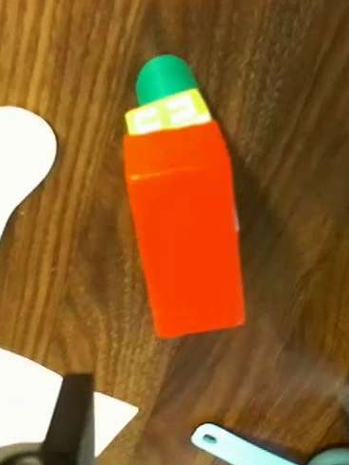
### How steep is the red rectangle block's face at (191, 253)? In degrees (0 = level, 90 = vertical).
3 degrees

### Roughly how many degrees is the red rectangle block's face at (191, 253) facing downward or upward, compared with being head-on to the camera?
down by 31 degrees

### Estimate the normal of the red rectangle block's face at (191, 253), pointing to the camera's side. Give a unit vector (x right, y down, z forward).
x=0.07, y=0.49, z=-0.87

